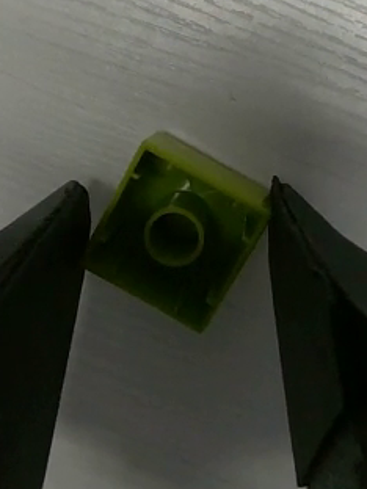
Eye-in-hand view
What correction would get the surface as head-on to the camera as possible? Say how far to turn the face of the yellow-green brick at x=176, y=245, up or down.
turn it 17° up

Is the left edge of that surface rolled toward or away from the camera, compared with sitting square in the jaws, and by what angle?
5° away

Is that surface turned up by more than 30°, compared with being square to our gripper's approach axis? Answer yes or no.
yes

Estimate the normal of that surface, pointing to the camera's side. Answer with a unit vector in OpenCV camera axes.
[-0.13, 0.29, -0.95]

